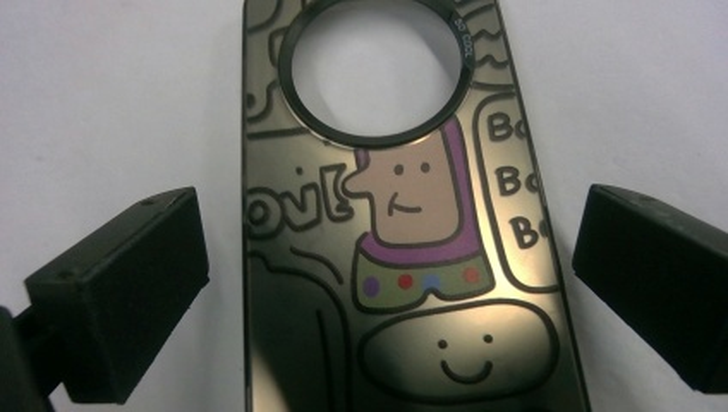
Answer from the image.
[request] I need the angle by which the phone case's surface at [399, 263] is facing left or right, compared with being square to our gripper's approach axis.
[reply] Left by 5°.
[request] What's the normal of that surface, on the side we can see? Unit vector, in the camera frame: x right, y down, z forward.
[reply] x=-0.06, y=-0.27, z=-0.96
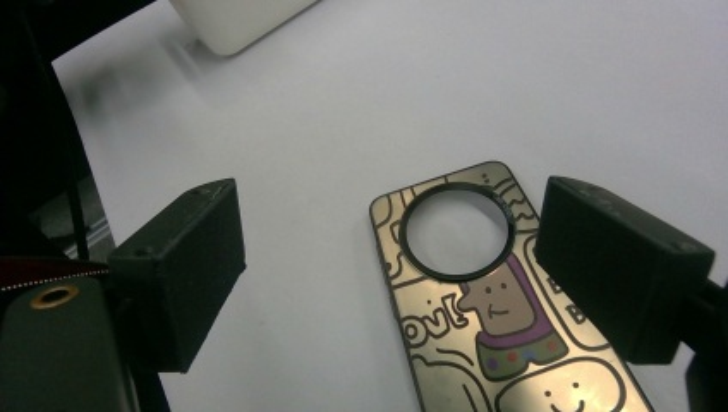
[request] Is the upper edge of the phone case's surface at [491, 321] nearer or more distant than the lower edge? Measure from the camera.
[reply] More distant.
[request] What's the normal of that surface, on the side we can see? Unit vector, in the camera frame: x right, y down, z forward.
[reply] x=-0.24, y=-0.55, z=-0.80
